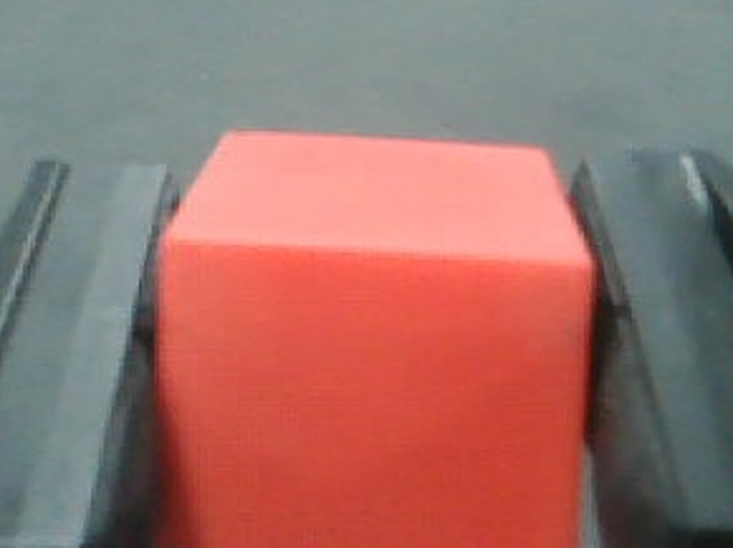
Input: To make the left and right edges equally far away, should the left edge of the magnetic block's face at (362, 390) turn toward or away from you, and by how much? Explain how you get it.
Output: Normal (right, down, forward): (0.05, 0.43, -0.90)
Result: turn it away from me by 3 degrees
